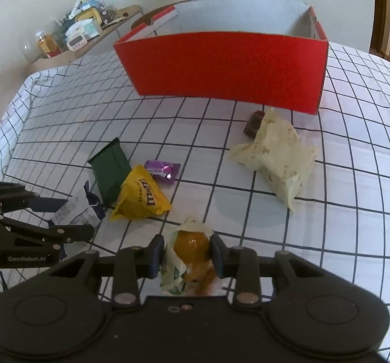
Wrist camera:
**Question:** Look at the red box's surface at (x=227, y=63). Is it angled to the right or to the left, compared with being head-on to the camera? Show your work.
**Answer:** Normal (right, down, forward): x=-0.35, y=0.88, z=-0.32
Result: to the left

